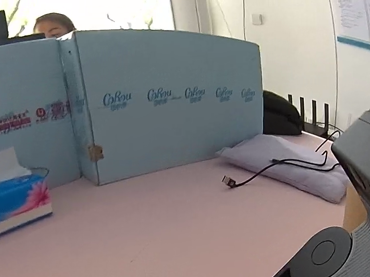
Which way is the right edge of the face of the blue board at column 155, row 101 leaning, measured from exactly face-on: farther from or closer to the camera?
Farther.
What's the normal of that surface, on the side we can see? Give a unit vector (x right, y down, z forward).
(0.64, 0.16, -0.75)
